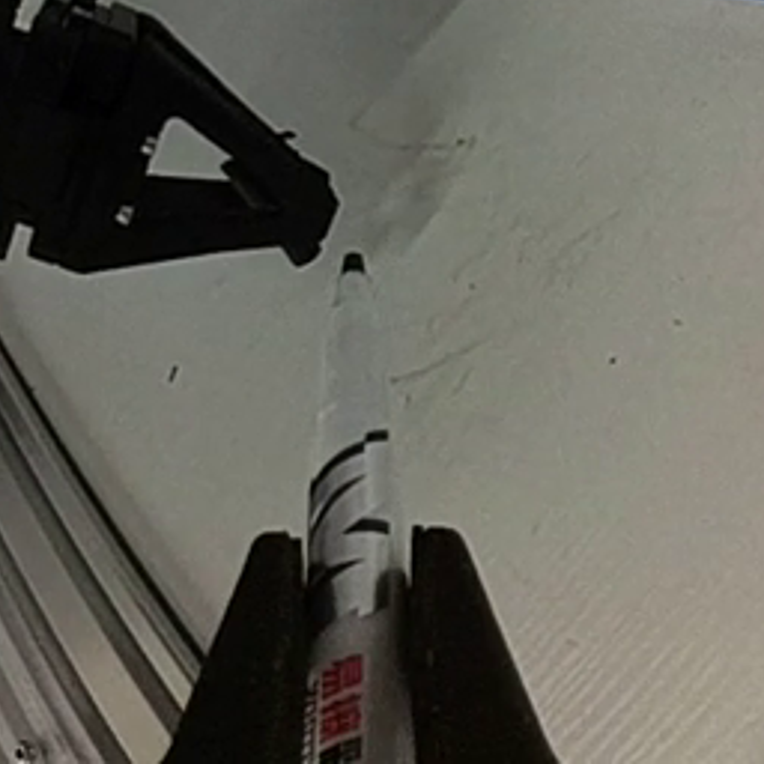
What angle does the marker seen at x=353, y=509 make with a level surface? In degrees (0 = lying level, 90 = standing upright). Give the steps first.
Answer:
Ends: upper x=351, y=255; lower x=356, y=763
Axis, lower to upper (right, down, forward): (-0.03, -0.65, 0.76)
Up: (-0.52, -0.27, -0.81)
Result: 25 degrees.
